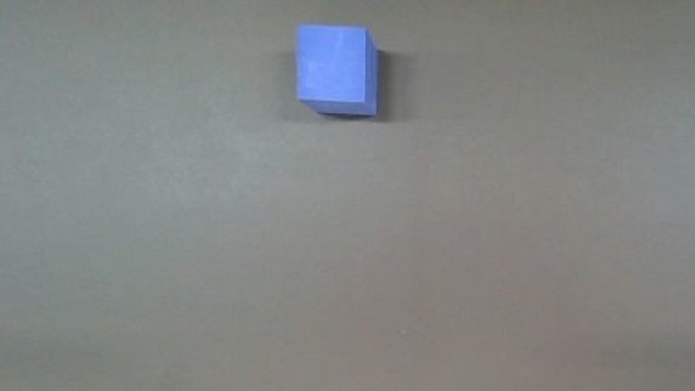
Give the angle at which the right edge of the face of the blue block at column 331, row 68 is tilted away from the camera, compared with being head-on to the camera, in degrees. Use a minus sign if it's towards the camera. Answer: -13
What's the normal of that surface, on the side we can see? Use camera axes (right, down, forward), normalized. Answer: x=-0.20, y=-0.05, z=-0.98
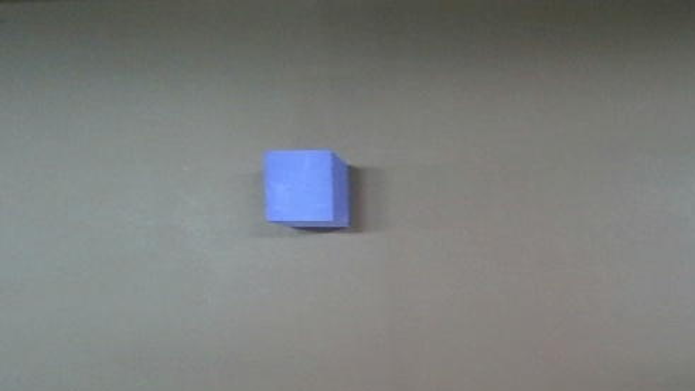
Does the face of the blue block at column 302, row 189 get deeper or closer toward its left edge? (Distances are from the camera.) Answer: Deeper
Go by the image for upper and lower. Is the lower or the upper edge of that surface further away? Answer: Upper
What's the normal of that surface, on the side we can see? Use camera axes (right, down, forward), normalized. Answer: x=-0.21, y=-0.16, z=-0.96
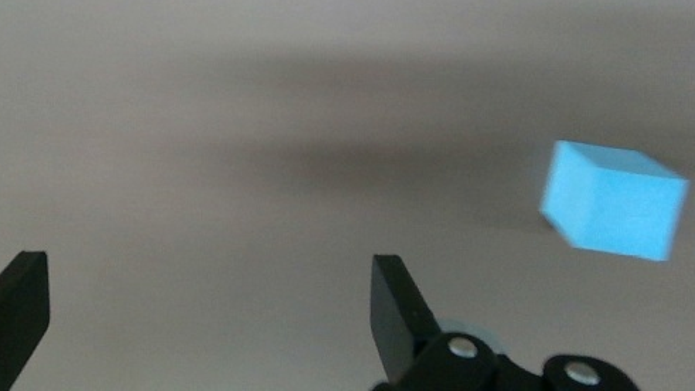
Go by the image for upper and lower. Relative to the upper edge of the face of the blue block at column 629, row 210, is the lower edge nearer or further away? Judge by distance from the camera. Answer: Further away
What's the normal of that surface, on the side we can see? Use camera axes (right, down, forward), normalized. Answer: x=-0.03, y=0.32, z=-0.95
